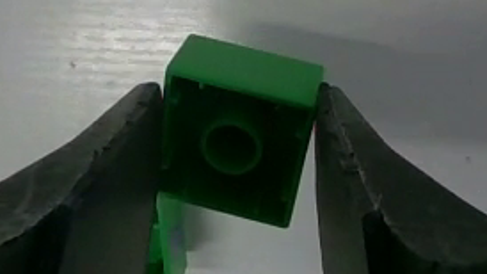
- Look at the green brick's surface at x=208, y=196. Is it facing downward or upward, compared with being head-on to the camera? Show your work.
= Normal (right, down, forward): [-0.19, 0.39, -0.90]
Result: downward
